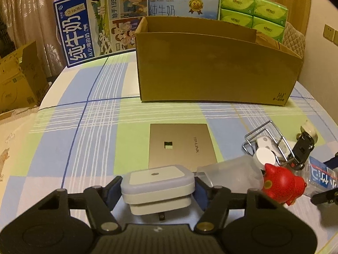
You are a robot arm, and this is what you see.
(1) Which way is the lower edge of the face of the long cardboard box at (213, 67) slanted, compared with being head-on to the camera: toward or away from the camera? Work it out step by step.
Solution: Normal (right, down, forward): x=0.06, y=0.74, z=-0.67
Result: Away.
